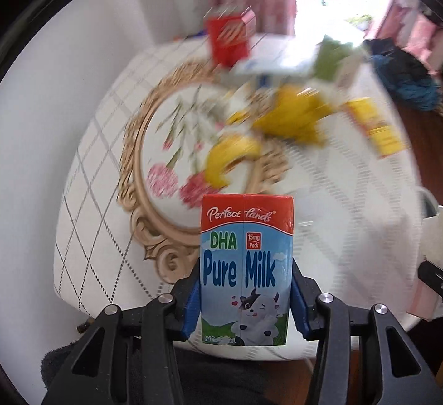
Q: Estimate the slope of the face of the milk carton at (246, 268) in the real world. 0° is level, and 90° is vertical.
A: 7 degrees.
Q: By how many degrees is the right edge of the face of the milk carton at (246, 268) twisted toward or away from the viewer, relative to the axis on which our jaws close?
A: Toward the viewer by 2 degrees.
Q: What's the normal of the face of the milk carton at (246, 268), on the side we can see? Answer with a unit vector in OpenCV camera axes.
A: (-0.14, -0.15, -0.98)
